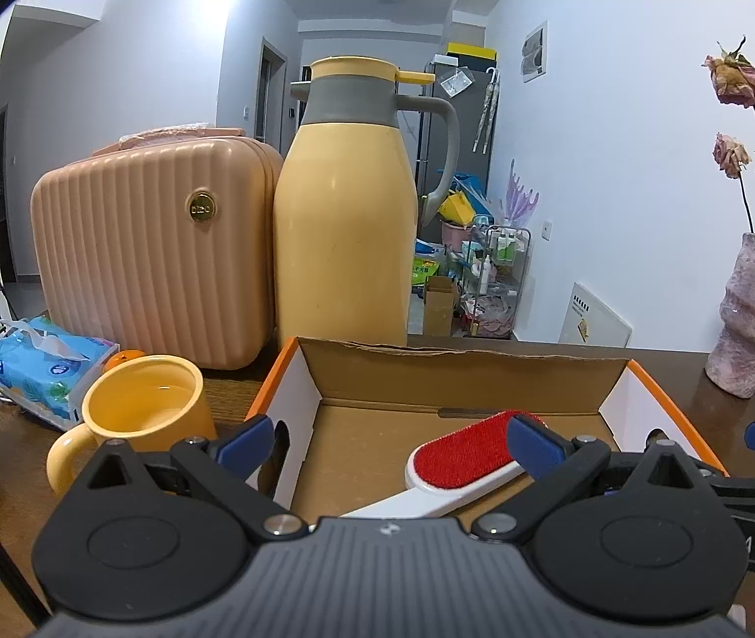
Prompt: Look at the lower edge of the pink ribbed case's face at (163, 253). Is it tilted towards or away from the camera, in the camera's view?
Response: away

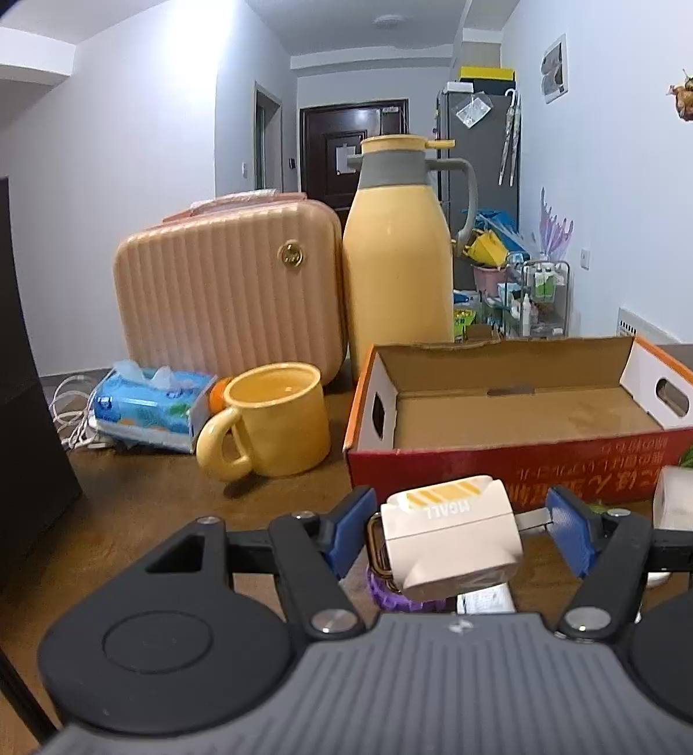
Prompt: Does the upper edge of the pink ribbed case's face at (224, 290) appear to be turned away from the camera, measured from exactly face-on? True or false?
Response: false

